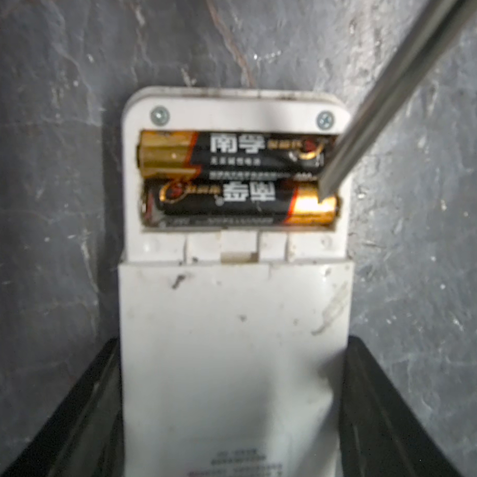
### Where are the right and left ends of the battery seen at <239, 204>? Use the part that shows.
<338, 206> and <141, 202>

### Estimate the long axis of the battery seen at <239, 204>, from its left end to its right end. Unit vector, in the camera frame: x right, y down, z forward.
(0.99, 0.00, 0.15)

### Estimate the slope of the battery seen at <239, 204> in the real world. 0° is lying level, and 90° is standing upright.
0°

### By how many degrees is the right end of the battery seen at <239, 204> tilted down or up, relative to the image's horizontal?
Down by 1°

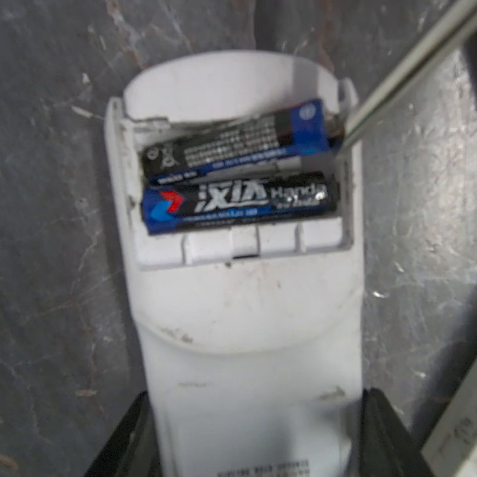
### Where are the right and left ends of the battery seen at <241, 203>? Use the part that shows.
<337, 192> and <142, 214>

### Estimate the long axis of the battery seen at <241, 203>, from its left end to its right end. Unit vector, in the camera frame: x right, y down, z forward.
(0.99, -0.11, 0.02)

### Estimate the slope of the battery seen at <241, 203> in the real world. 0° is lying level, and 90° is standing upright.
7°

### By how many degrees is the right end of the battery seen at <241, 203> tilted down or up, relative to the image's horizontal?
Up by 6°

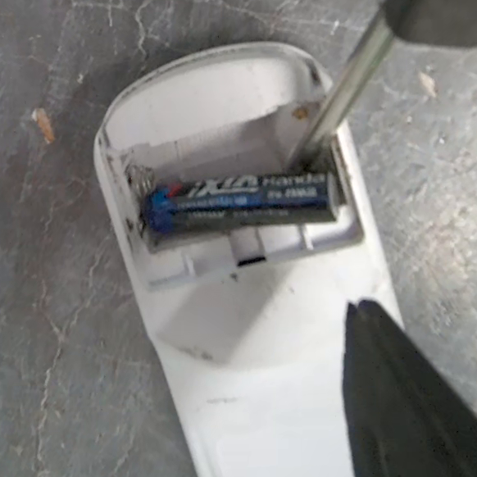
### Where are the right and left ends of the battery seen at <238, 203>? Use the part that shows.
<338, 192> and <142, 214>

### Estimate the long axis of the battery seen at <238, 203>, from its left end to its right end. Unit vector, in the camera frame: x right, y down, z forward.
(0.97, -0.10, -0.22)

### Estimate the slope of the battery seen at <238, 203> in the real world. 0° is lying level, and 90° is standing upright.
7°

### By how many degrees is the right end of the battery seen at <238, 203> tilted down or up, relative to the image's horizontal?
Up by 6°

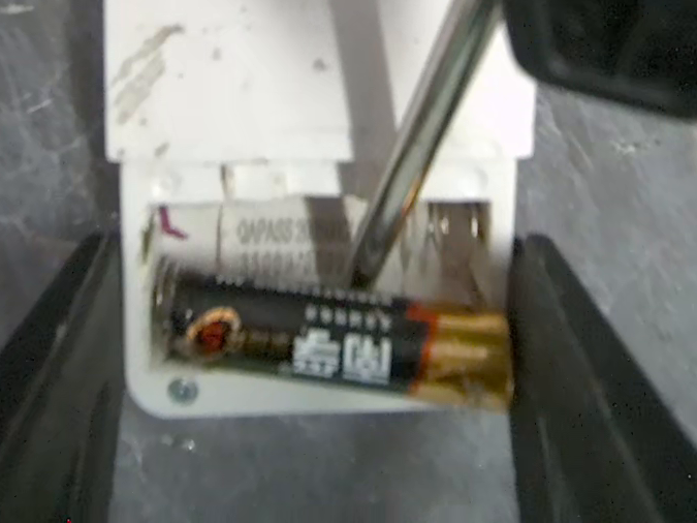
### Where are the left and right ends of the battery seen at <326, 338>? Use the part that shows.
<148, 312> and <512, 365>

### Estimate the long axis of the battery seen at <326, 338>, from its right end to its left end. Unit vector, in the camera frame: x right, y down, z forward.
(-0.99, -0.10, -0.03)

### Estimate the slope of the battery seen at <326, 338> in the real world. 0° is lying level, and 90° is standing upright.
8°

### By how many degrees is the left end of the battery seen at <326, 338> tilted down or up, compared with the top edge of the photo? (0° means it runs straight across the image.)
Up by 8°

